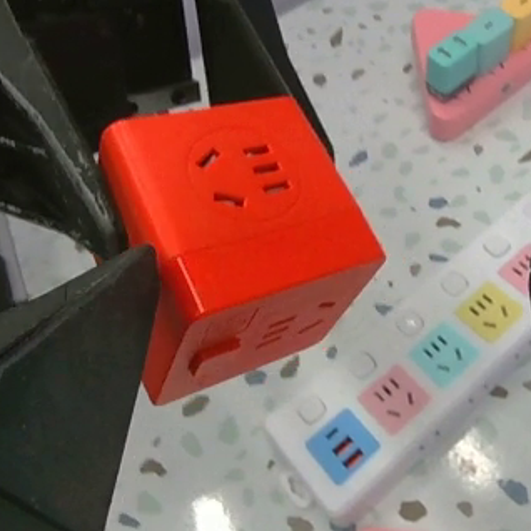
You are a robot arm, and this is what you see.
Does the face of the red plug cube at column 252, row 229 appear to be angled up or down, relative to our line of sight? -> up
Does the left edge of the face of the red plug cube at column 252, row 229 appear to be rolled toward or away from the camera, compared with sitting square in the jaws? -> toward
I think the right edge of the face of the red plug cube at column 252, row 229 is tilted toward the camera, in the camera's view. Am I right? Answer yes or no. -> no
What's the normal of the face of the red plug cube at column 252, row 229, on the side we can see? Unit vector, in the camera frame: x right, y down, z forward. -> x=0.30, y=-0.44, z=-0.85
